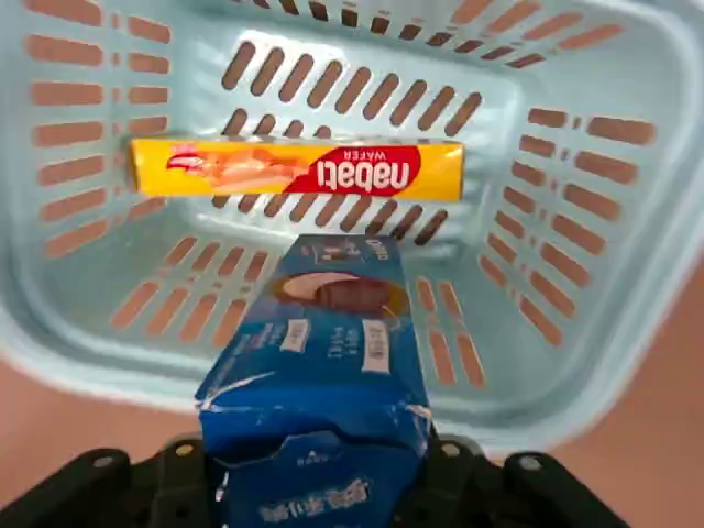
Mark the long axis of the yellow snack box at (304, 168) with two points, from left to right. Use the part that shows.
(134, 169) and (463, 169)
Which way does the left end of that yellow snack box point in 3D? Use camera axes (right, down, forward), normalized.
(-1.00, 0.00, 0.00)
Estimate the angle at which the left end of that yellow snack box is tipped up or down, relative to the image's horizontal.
0 degrees
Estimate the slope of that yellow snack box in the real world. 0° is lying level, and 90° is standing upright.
0 degrees
